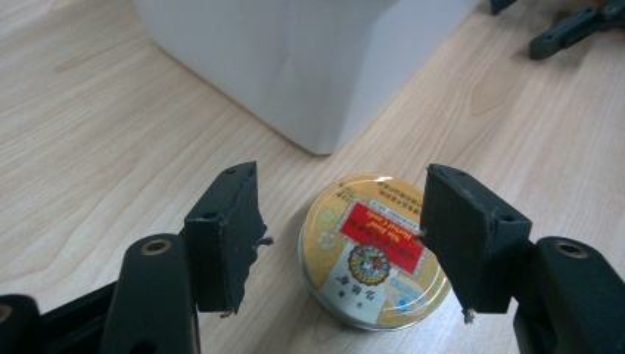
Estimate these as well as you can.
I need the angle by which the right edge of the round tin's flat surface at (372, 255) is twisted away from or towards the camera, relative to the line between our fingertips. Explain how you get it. Normal (right, down, forward): x=0.08, y=-0.49, z=-0.87
Line between the fingertips: x=1.00, y=0.01, z=0.00
Result: Away from the camera by 5°
